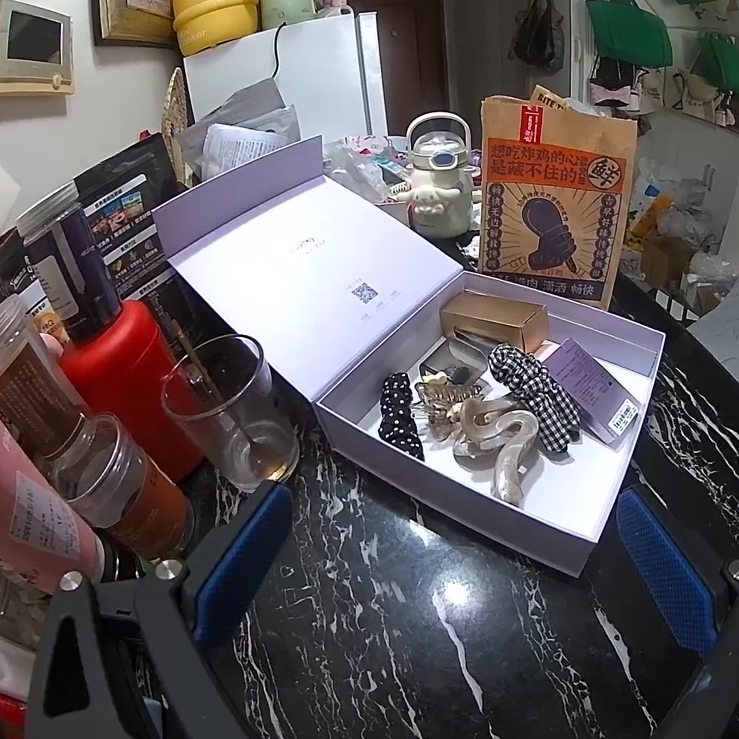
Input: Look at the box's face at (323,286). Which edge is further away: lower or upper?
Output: the upper edge
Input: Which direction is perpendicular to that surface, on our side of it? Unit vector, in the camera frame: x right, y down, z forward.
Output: x=0.14, y=-0.50, z=-0.85
